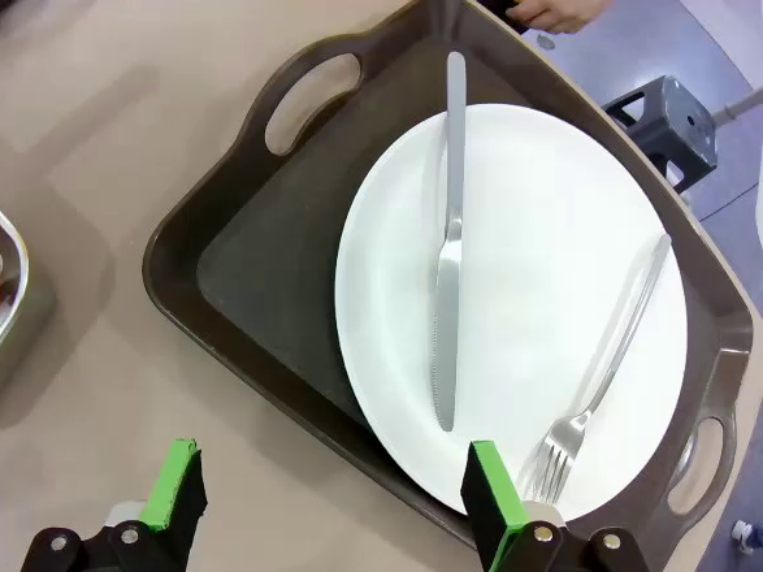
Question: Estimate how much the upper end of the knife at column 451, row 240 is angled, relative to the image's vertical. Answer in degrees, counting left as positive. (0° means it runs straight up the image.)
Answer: -3

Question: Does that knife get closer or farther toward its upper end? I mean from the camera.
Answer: Farther

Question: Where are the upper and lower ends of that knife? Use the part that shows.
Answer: column 457, row 51 and column 435, row 430

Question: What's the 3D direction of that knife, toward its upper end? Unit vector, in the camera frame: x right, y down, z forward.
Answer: (0.09, -0.99, 0.14)

